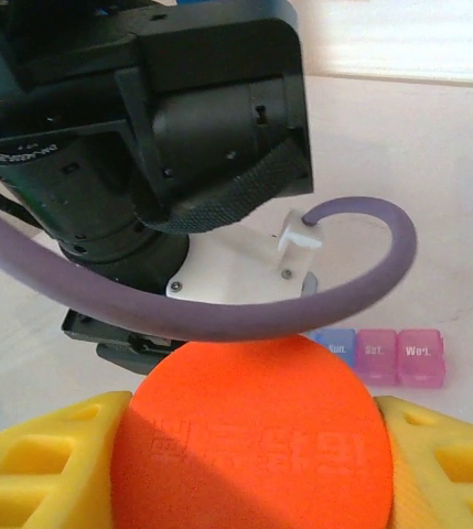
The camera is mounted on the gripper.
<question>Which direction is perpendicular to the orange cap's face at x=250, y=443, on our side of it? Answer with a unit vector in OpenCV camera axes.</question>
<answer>(-0.07, -0.55, -0.83)</answer>
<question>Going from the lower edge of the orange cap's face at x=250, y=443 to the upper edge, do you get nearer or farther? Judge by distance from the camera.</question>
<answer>Farther.</answer>
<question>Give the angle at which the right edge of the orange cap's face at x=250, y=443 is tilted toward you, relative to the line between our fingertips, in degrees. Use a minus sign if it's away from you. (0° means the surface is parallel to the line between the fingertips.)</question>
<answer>2</answer>
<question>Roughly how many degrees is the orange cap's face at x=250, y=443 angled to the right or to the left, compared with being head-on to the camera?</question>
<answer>2° left.</answer>
